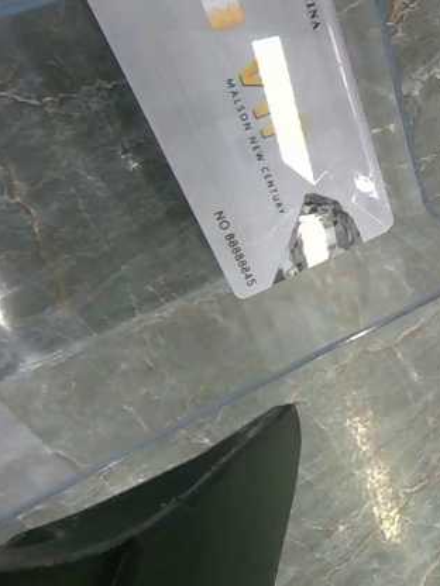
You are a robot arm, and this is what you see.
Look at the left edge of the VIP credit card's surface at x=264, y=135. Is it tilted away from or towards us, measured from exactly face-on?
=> towards us
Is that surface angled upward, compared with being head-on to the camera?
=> no
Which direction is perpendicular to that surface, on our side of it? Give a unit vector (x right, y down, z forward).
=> x=0.25, y=0.40, z=-0.88
